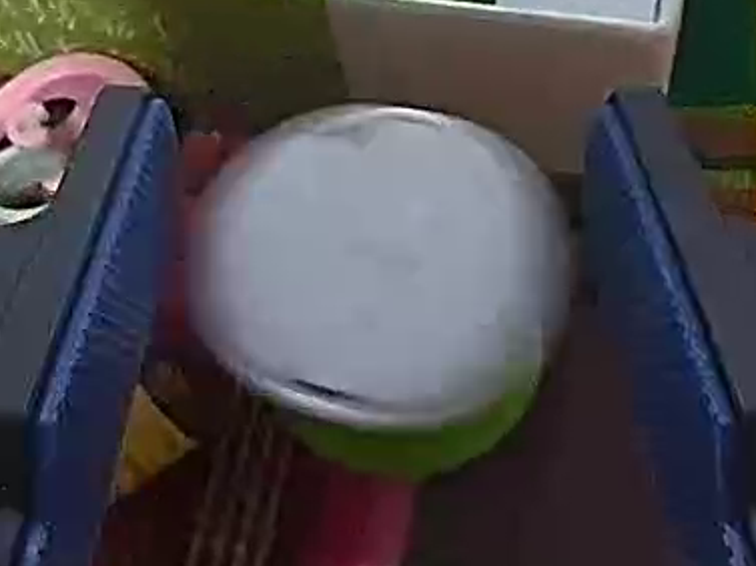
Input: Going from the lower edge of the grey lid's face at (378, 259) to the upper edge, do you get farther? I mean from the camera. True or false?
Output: True.
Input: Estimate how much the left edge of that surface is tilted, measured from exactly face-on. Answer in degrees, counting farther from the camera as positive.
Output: 7
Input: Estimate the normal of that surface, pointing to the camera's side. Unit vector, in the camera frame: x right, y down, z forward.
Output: x=-0.12, y=-0.33, z=-0.94
